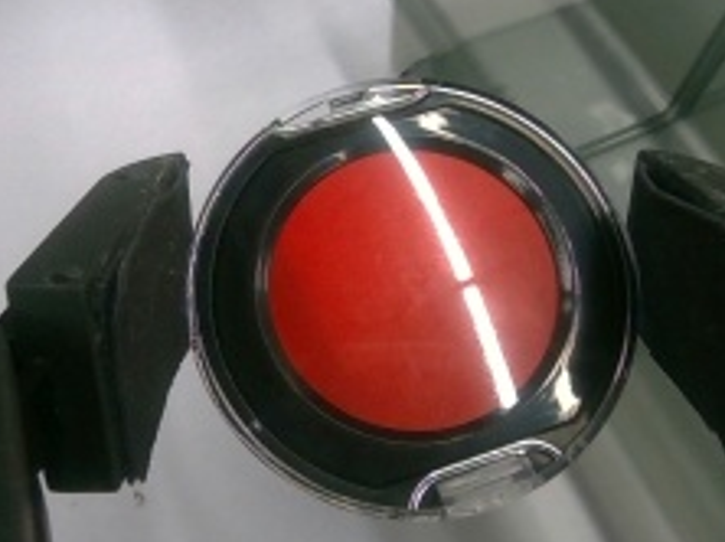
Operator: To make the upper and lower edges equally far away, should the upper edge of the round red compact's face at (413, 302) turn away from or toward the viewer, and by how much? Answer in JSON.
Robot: {"turn": "toward", "degrees": 10}
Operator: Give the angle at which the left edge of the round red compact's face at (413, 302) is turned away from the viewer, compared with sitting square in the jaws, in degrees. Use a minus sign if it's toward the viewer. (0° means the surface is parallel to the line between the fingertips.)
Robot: 2
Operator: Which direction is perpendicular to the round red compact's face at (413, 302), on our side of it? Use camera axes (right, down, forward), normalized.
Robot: x=-0.02, y=-0.21, z=-0.98
